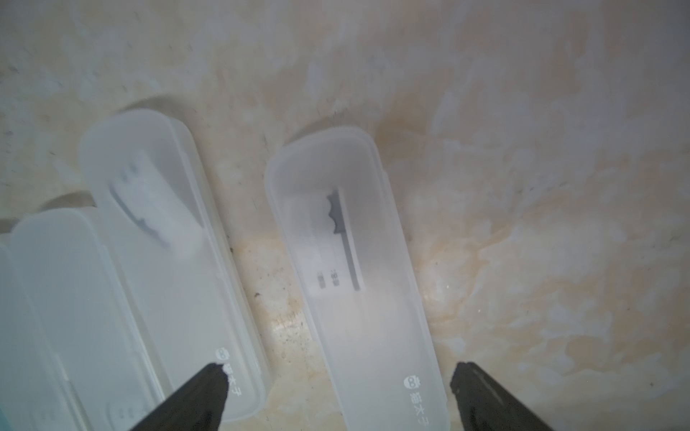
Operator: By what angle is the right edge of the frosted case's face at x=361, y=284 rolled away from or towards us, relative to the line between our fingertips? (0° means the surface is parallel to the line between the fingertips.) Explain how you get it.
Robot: Normal (right, down, forward): [-0.08, 0.15, -0.99]
Line between the fingertips: [1.00, 0.01, 0.01]
Result: 5 degrees towards
